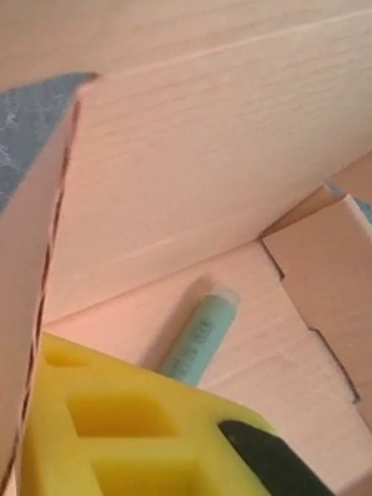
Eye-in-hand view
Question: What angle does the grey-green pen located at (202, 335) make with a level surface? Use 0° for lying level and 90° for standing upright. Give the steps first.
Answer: Ends: upper (230, 289); lower (174, 382)
Axis, lower to upper (right, down, forward): [0.46, -0.68, 0.57]
Up: [0.54, -0.34, -0.77]
Result: 3°

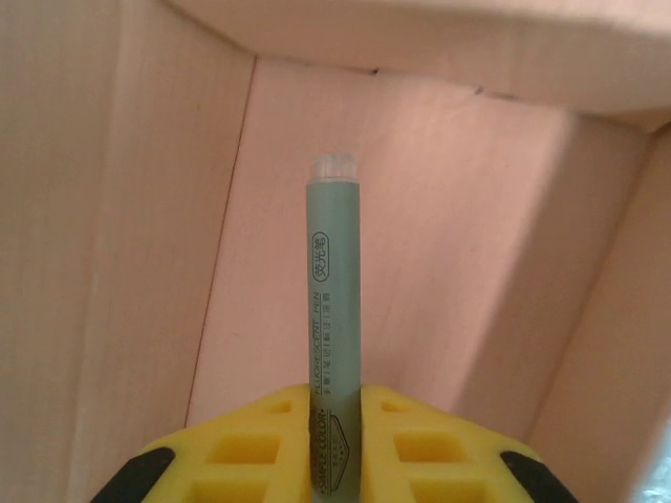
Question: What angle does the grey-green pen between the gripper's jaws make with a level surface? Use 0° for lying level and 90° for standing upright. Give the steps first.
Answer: Ends: lower (334, 502); upper (335, 154)
Axis, upper to lower (right, down, forward): [0.00, 1.00, 0.01]
Up: [-0.38, 0.13, -0.92]
Result: 7°

